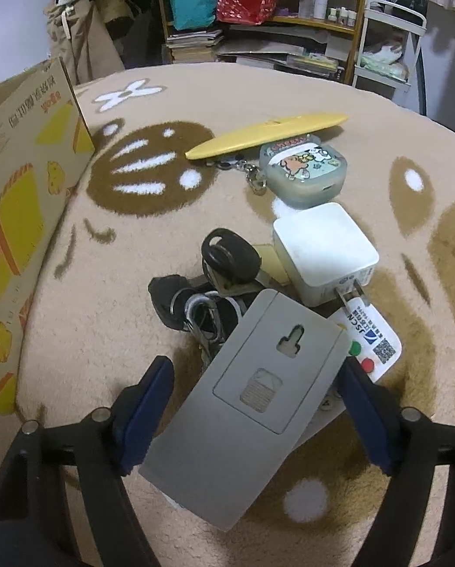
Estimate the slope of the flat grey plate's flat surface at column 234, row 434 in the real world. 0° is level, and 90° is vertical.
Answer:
7 deg
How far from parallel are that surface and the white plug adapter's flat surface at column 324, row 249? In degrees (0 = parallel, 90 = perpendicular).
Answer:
5 deg
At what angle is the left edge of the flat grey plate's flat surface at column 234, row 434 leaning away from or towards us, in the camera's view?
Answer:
Away by 5 deg
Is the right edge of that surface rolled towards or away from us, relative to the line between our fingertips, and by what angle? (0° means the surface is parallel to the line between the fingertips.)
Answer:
Towards by 1 deg
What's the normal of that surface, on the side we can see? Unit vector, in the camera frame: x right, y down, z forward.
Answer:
x=-0.10, y=-0.51, z=-0.85
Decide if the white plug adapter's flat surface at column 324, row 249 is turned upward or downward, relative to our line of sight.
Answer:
Up
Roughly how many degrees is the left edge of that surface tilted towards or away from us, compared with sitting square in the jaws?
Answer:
Away by 6 deg
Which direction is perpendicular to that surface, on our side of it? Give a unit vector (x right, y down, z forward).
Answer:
x=-0.19, y=-0.50, z=-0.84
